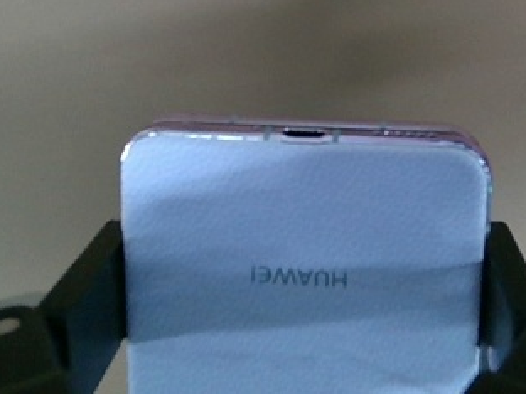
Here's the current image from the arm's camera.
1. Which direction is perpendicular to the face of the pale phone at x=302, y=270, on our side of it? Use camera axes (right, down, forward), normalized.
[-0.16, 0.37, -0.92]
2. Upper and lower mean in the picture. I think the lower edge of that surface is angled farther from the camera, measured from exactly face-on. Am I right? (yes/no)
yes
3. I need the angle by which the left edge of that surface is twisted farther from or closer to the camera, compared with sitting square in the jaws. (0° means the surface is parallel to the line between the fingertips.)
2 deg farther from the camera
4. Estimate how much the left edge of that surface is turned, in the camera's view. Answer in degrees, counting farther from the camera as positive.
6
